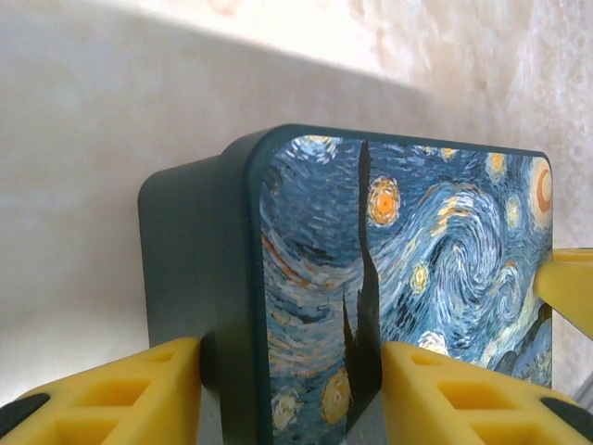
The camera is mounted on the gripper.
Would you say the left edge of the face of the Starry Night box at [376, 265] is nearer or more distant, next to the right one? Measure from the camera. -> Nearer.
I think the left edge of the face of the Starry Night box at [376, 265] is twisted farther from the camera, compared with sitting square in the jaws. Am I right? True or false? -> False.
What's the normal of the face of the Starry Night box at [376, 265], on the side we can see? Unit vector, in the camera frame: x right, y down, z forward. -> x=0.64, y=0.01, z=-0.76
